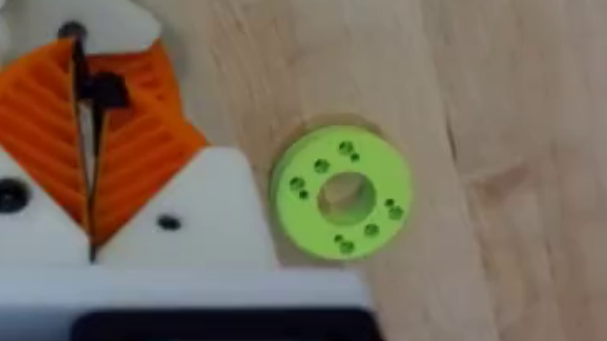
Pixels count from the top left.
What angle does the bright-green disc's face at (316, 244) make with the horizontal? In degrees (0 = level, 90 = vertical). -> 0°
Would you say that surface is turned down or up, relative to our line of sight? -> down
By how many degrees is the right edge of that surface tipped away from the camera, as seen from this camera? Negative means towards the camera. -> 23
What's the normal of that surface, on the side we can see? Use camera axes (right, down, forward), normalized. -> (0.34, 0.36, -0.87)
